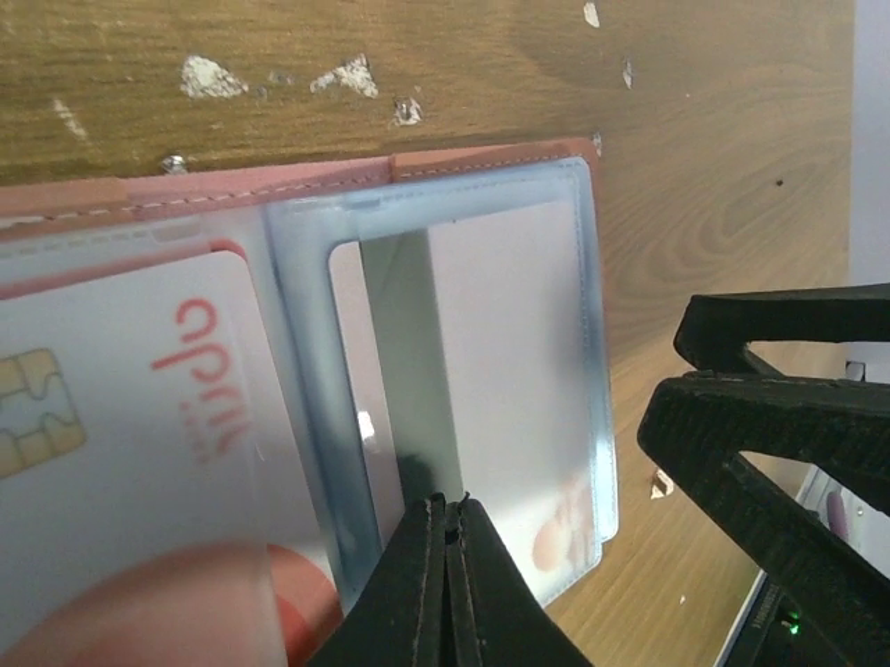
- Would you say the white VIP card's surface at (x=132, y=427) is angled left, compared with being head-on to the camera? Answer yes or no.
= No.
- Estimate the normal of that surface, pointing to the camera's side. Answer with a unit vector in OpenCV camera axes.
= x=0.73, y=0.02, z=-0.68
